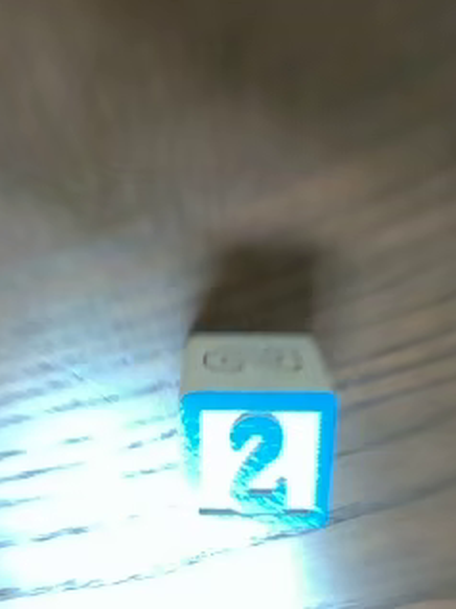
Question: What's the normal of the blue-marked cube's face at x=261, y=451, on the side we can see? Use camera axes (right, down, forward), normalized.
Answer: [0.00, 0.27, -0.96]

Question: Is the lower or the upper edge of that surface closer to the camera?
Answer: Upper.

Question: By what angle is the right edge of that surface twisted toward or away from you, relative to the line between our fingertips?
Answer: Away by 1 degree.

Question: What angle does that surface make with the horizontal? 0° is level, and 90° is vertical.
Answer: 2 degrees.

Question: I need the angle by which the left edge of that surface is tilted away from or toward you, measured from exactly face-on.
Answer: Toward by 4 degrees.

